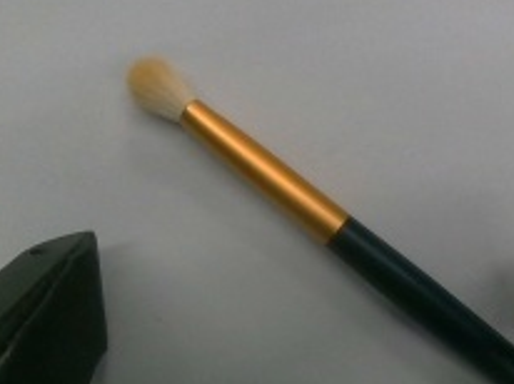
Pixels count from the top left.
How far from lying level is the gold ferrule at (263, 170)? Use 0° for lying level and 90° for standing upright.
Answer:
0 degrees.
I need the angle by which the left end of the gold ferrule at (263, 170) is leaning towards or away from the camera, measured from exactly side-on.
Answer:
7 degrees away from the camera.
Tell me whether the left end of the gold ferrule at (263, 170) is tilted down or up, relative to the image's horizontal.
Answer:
Up.
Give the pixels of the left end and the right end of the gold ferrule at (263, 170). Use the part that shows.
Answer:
(186, 109) and (338, 229)
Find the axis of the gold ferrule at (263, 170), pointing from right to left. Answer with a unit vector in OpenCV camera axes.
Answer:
[-0.78, -0.62, 0.11]
